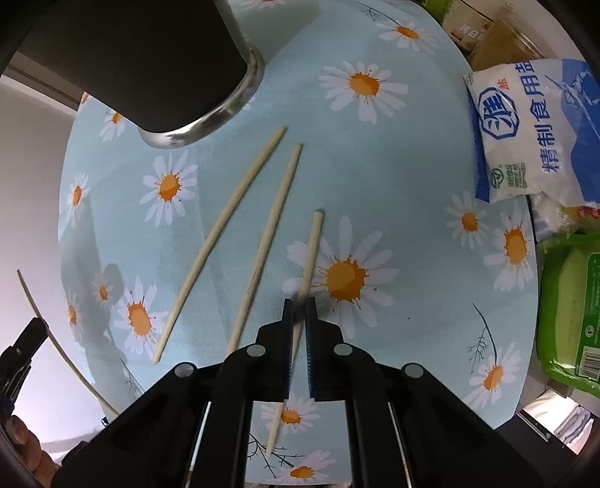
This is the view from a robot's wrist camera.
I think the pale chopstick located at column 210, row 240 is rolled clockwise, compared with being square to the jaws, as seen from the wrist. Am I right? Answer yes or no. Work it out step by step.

Ends: upper column 285, row 126; lower column 154, row 363
Axis, lower to upper (right, down, forward): (0.53, -0.84, -0.03)
Fingers: (-0.01, -0.23, 0.97)
Result: Yes.

